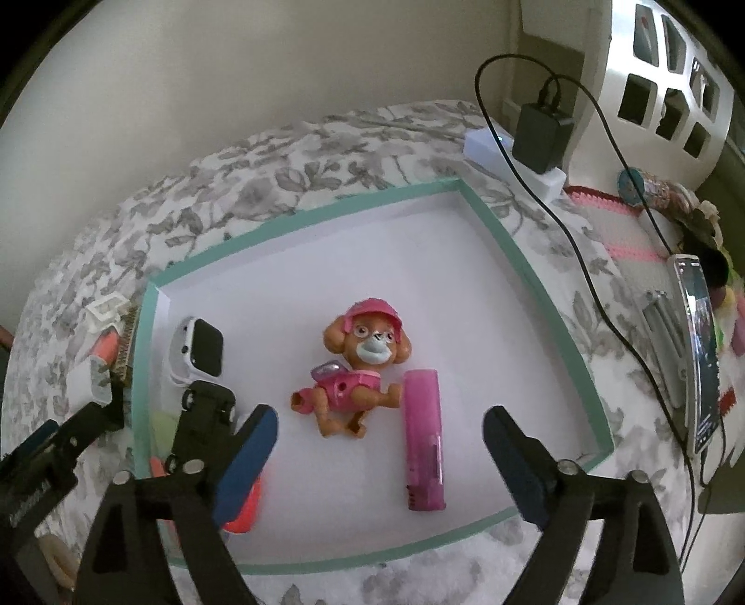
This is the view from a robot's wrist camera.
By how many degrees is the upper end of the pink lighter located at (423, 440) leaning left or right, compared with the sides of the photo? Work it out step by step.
Ends: upper (417, 369); lower (427, 510)
Result: 4° left
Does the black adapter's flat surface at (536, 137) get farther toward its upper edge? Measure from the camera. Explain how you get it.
Normal (right, down, forward): x=-0.77, y=0.60, z=-0.24
Result: Nope
